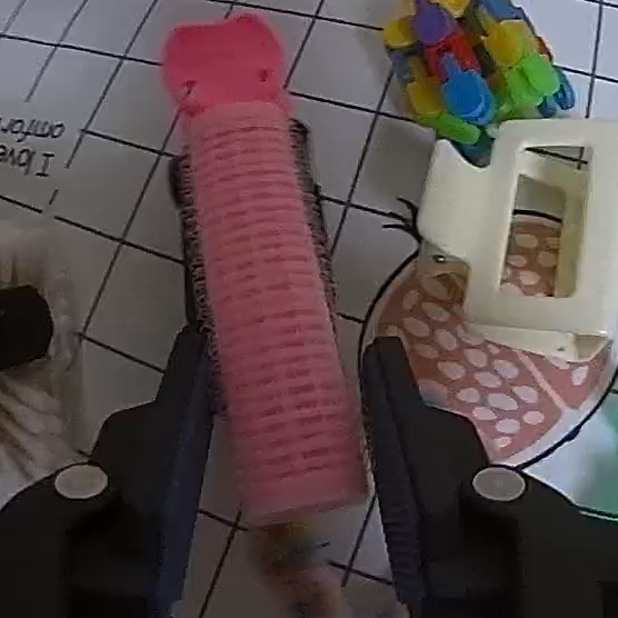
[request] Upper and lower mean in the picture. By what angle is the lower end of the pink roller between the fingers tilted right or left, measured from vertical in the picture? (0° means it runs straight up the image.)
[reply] right by 11 degrees
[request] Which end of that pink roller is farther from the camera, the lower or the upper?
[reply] upper
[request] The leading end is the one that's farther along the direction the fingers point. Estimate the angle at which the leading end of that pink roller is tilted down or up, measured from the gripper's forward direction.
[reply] up by 46 degrees
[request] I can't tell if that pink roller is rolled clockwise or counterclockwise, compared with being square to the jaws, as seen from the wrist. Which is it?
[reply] counterclockwise
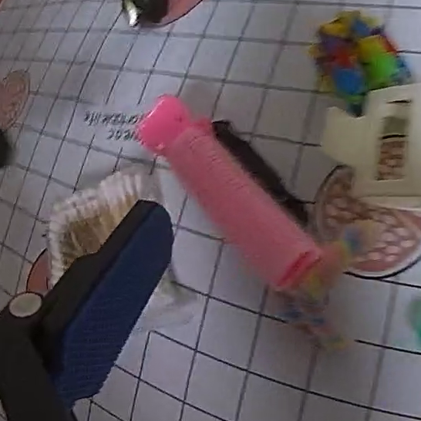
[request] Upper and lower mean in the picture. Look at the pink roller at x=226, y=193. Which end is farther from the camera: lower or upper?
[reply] upper
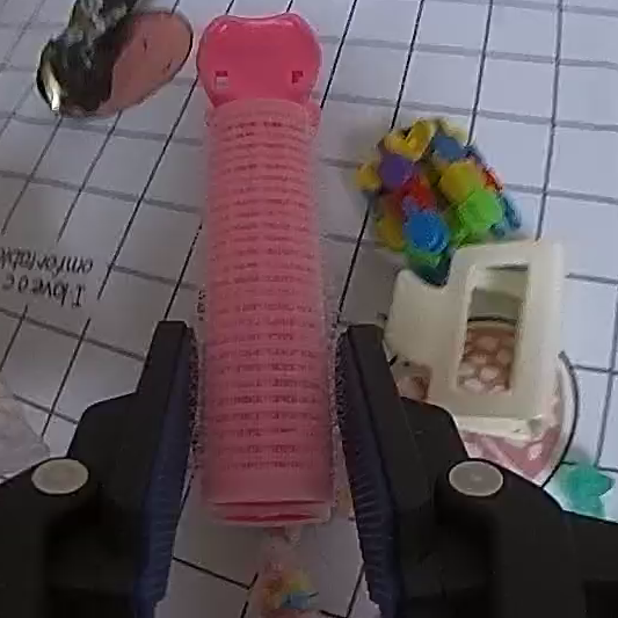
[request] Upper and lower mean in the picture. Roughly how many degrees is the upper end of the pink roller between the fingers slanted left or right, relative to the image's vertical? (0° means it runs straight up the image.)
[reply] 0 degrees
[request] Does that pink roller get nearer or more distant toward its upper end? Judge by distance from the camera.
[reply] more distant
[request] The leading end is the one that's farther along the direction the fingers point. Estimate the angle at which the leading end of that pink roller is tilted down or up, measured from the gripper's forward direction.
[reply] up by 39 degrees
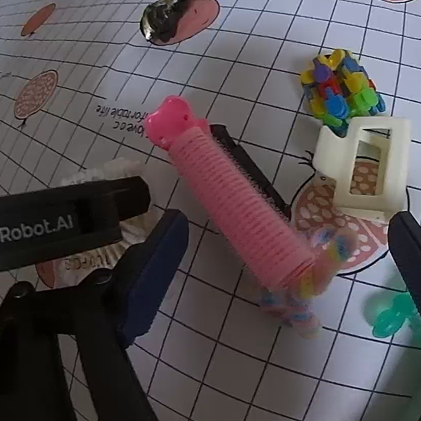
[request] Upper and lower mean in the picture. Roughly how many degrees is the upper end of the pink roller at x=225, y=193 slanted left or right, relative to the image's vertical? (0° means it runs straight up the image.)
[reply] left by 38 degrees
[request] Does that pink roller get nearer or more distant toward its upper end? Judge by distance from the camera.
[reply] more distant
